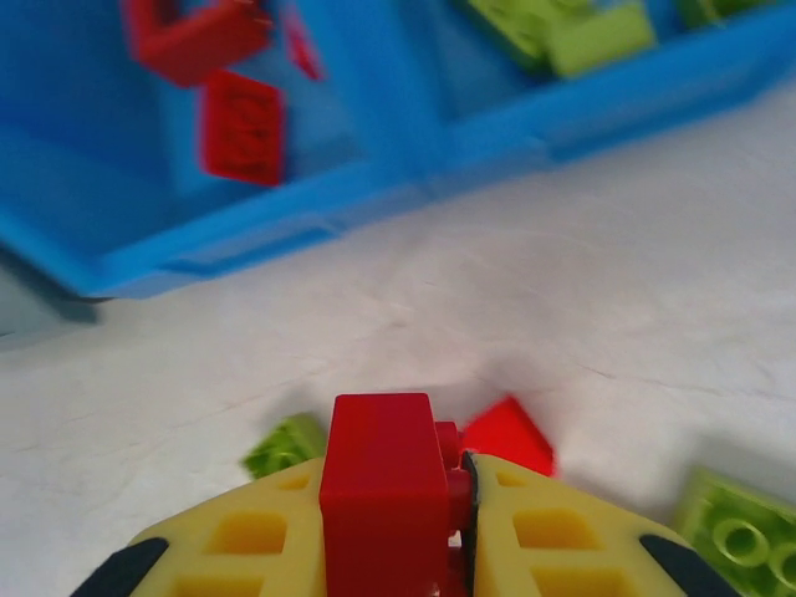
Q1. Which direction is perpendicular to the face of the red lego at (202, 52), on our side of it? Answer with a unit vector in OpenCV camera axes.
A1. (0.26, 0.95, -0.19)

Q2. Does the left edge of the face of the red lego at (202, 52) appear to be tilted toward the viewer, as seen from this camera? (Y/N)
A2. Y

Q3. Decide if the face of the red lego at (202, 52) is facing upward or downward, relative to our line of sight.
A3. downward

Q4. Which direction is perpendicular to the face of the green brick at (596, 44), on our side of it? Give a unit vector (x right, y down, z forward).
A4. (-0.34, -0.14, -0.93)

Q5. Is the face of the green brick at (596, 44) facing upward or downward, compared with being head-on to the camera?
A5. upward

